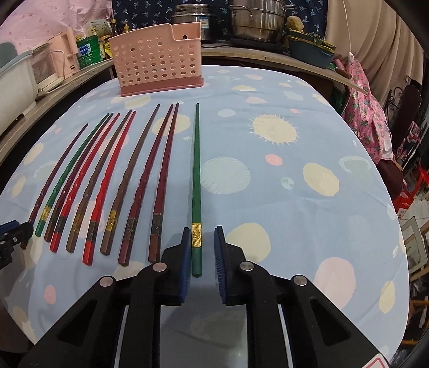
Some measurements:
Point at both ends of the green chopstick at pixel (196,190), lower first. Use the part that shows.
(196,277) and (197,103)
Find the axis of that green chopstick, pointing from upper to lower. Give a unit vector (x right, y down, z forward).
(0.06, 0.78, -0.63)
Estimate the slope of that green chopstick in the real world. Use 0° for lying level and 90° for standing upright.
0 degrees.
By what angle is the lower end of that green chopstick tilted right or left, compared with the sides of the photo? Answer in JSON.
{"direction": "none", "degrees": 0}
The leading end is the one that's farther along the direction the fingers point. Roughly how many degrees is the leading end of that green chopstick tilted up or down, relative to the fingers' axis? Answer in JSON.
{"direction": "up", "degrees": 38}
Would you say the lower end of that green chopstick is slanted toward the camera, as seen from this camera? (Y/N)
Y
